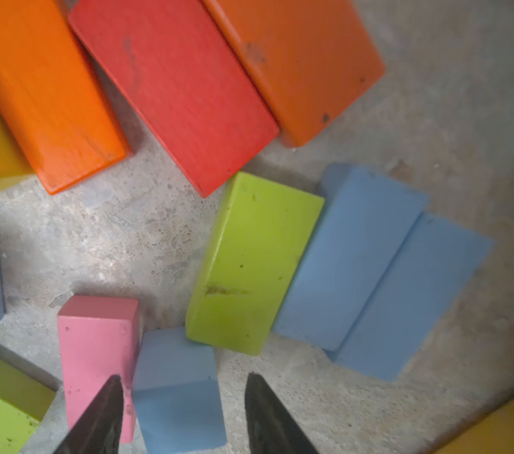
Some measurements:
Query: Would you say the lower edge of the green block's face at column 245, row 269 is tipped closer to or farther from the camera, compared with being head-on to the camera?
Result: Farther
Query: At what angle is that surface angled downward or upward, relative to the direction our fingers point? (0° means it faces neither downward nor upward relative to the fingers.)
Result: 9° up
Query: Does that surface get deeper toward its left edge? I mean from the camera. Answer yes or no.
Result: No
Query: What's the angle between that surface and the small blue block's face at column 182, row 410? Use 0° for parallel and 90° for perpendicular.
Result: 4°
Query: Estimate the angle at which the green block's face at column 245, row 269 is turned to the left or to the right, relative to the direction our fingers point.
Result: 1° right
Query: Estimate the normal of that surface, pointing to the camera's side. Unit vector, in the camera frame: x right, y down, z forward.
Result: (0.28, 0.26, -0.93)
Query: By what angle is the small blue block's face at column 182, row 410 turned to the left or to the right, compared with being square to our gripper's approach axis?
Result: 6° right
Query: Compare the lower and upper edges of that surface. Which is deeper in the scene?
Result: Lower
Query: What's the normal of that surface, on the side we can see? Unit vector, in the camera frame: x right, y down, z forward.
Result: (0.35, 0.26, -0.90)
